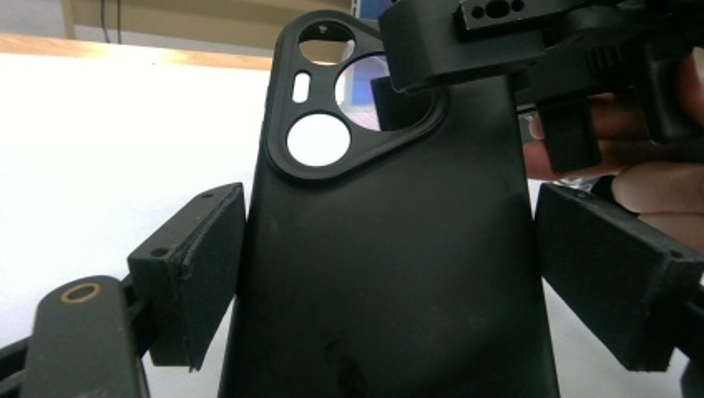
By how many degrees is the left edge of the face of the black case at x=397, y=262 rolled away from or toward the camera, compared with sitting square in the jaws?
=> toward the camera by 2 deg
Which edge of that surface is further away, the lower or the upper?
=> the upper edge
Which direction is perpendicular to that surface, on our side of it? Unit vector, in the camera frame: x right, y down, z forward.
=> x=0.03, y=-0.31, z=-0.95
